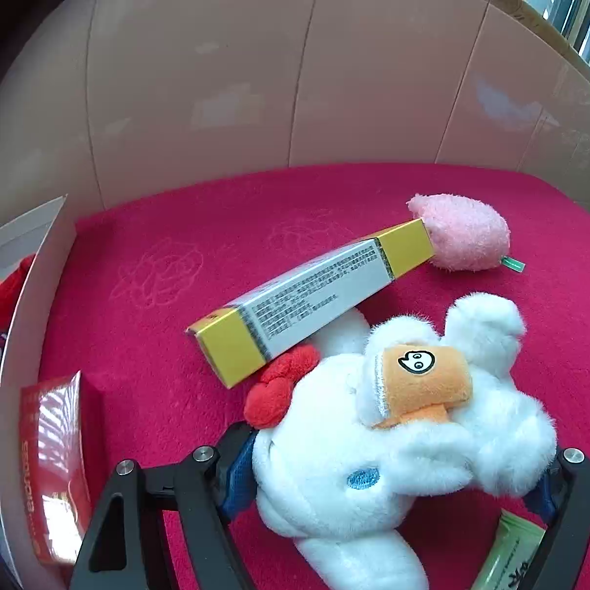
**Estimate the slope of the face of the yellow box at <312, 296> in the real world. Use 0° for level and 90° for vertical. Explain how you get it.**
Normal (right, down, forward): x=0.38, y=-0.14, z=-0.92
Up: x=0.00, y=-0.68, z=-0.73
Result: 40°

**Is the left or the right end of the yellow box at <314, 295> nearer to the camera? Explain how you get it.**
Ends: right <428, 232>; left <204, 364>
Axis, left to right (right, down, forward): x=0.80, y=-0.45, z=0.40
Result: The left end

